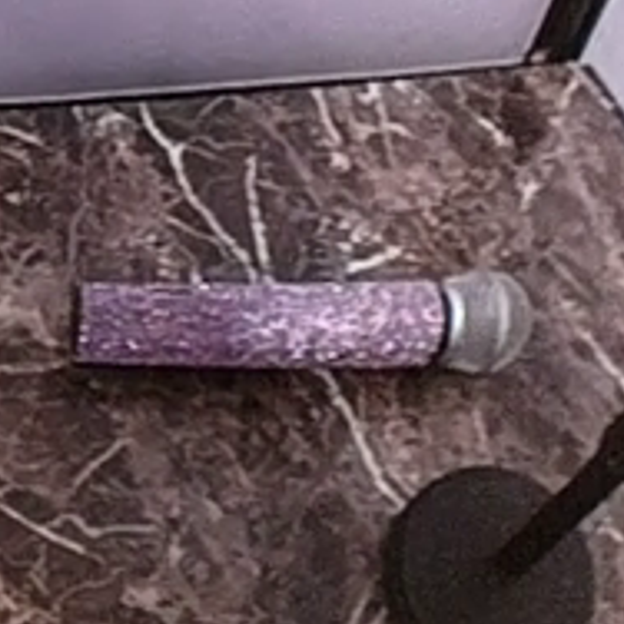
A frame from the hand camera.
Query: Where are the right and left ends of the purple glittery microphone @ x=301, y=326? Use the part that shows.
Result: x=529, y=320 and x=75, y=324
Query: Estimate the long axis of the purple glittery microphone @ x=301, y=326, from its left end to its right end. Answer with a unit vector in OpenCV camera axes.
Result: (0.94, 0.02, 0.35)
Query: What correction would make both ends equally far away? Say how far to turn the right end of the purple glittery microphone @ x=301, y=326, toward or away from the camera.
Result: Turn it 21° toward the camera
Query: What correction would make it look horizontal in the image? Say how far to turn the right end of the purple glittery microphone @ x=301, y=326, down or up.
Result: 0°
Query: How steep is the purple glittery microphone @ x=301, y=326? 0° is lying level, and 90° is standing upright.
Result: 4°
